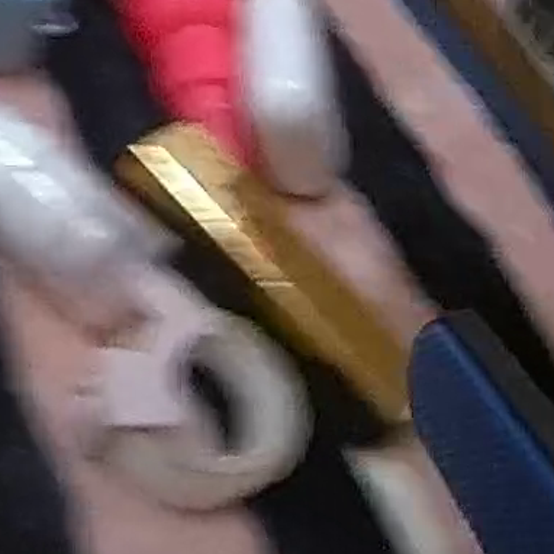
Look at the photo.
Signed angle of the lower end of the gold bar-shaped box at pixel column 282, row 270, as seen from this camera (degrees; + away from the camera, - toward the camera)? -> -6
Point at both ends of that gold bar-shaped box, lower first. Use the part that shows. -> column 415, row 409 and column 146, row 130
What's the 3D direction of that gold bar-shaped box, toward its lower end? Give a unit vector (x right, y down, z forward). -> [0.69, 0.72, -0.09]
